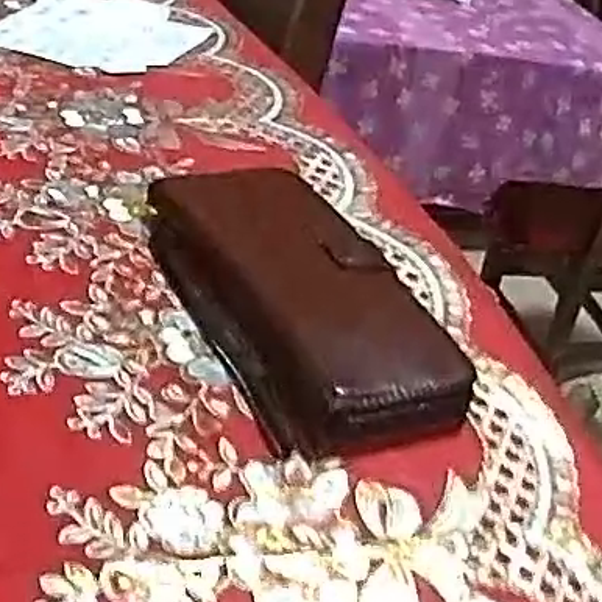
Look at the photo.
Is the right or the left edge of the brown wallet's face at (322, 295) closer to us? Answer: the left edge
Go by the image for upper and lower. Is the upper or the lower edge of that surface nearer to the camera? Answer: the lower edge
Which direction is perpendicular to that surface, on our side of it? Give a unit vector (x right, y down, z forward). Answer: (0.21, -0.82, -0.54)
